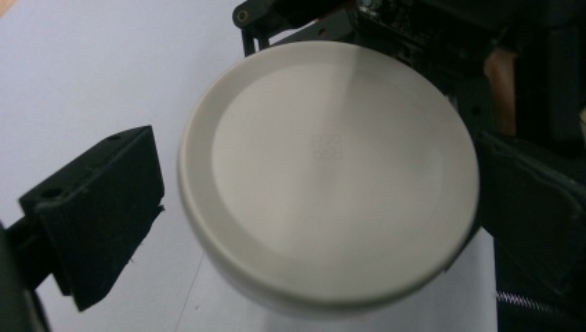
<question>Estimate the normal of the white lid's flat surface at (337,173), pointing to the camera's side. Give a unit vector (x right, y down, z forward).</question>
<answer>(0.00, -0.35, -0.94)</answer>
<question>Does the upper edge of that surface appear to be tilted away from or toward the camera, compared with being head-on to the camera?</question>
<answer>Away.</answer>
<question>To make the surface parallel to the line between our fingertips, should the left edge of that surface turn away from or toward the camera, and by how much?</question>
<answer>0 deg.</answer>
